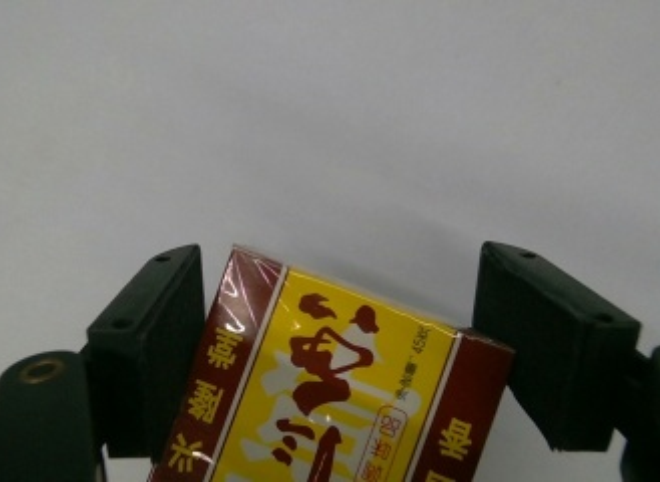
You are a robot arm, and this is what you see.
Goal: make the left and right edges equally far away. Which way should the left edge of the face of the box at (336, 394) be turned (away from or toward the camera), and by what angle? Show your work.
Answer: Normal (right, down, forward): (0.00, -0.07, -1.00)
Result: turn it 1° away from the camera
